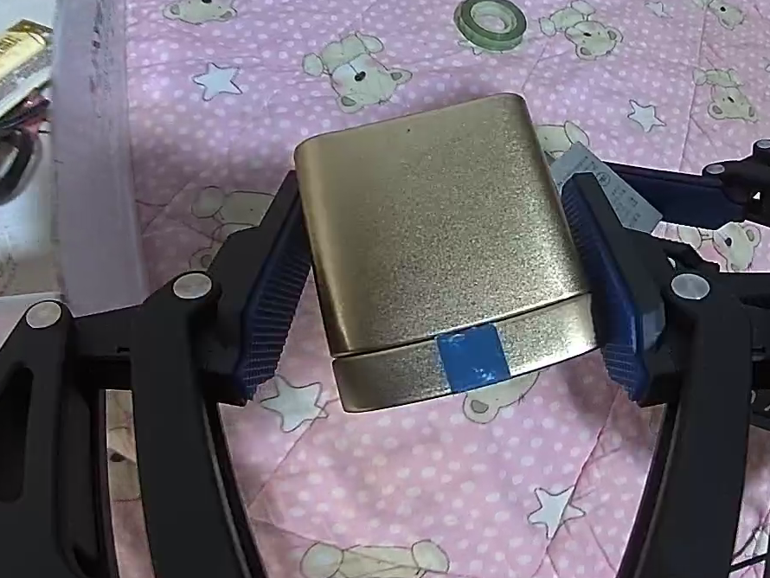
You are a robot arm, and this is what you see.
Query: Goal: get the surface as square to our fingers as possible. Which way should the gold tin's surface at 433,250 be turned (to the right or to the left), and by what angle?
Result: Turn it 6 degrees right.
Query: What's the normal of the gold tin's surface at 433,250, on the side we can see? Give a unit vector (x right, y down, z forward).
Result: [-0.16, -0.07, -0.98]
